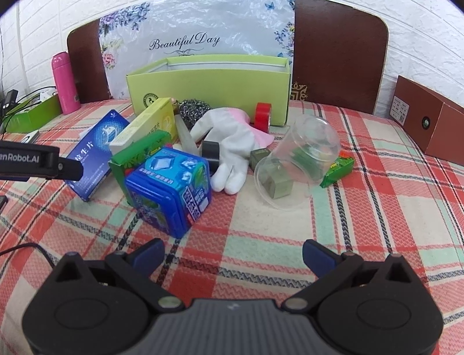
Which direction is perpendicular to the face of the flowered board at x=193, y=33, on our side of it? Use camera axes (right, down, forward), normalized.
x=-0.19, y=0.61, z=-0.77

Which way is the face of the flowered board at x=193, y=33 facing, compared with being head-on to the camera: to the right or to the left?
To the left.

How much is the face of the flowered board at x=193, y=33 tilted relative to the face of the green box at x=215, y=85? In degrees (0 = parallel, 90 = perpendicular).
4 deg.

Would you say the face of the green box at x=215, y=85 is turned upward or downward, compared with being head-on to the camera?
Downward.

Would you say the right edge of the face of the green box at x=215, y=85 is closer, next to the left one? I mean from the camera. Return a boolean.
True

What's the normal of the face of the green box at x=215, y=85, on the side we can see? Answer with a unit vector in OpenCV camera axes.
x=-0.21, y=0.66, z=-0.72

